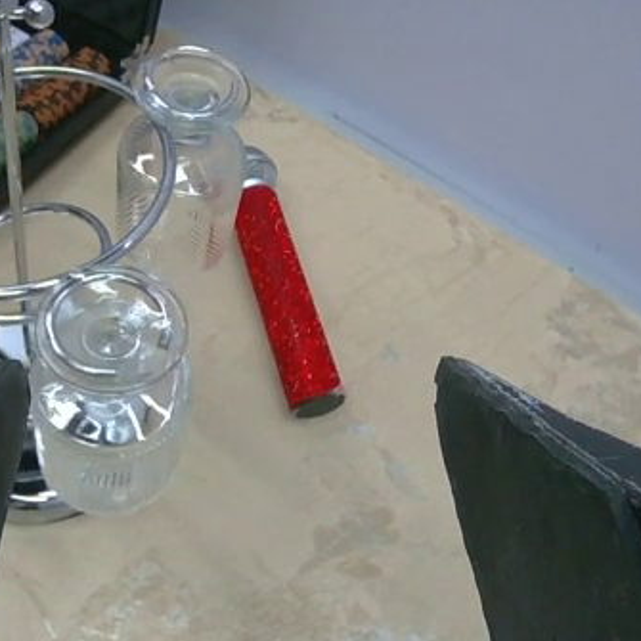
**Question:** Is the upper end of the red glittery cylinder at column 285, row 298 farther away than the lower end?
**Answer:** yep

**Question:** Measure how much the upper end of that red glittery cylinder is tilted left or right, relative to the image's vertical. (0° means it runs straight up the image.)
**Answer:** 17° left

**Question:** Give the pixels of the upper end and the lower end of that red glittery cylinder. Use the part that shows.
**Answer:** column 249, row 182 and column 321, row 414

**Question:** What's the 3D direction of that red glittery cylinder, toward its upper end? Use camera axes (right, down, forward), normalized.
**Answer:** (-0.28, -0.85, 0.45)

